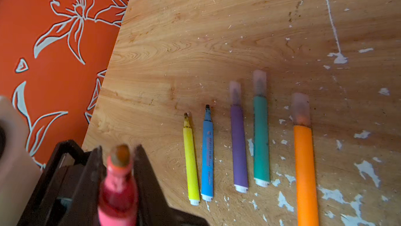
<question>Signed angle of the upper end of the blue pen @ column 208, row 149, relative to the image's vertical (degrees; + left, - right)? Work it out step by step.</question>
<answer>Ends: upper column 208, row 104; lower column 207, row 201
Result: -1</answer>
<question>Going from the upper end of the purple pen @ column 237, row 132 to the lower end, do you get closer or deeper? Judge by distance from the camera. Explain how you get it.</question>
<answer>Ends: lower column 241, row 192; upper column 234, row 81
Axis, upper to lower (right, down, forward): (-0.07, 0.97, -0.23)
Result: Closer</answer>
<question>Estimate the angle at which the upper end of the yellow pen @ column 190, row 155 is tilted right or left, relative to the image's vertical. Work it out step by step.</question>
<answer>Ends: upper column 185, row 113; lower column 195, row 205
Result: 6 degrees left</answer>
